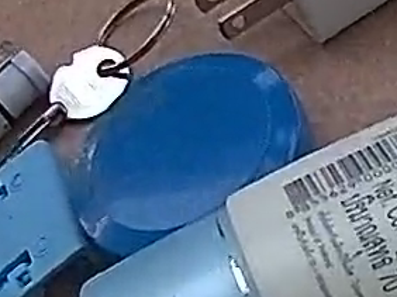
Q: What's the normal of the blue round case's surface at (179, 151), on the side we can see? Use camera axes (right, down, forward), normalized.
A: x=-0.39, y=-0.57, z=-0.72
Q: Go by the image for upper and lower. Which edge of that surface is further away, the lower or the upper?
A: upper
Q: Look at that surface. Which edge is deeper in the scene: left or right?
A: left
